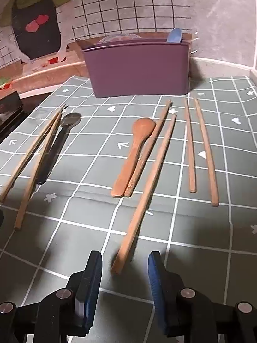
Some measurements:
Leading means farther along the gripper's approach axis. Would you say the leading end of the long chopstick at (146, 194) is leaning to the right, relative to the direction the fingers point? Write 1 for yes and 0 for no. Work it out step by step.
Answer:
Ends: upper (175, 116); lower (115, 273)
Axis, lower to upper (right, down, forward): (0.33, -0.65, 0.68)
Fingers: (-0.02, -0.08, 1.00)
Result: 1
